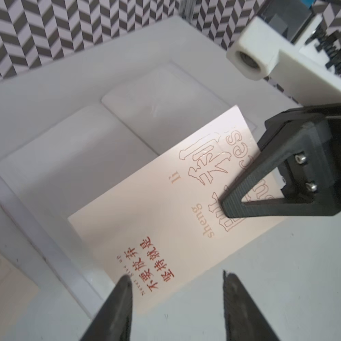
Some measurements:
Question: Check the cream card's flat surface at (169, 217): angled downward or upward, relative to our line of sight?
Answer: Downward

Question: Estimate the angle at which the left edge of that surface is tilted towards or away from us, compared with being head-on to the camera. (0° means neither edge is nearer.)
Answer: 9 deg towards us

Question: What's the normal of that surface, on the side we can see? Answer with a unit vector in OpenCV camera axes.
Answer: (0.16, 0.14, -0.98)

